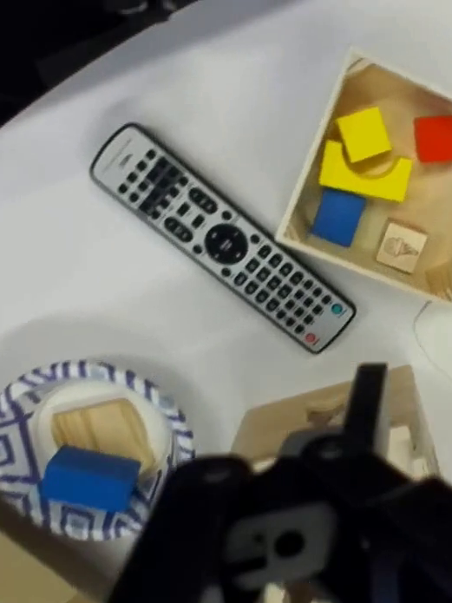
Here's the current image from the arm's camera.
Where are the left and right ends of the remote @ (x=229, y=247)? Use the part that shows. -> (x=105, y=142) and (x=336, y=338)
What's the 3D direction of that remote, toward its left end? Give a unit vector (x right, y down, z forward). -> x=-0.76, y=-0.65, z=-0.03
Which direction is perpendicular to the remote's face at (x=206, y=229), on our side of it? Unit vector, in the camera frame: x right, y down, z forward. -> x=-0.26, y=0.30, z=-0.92
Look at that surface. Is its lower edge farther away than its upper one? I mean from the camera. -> yes
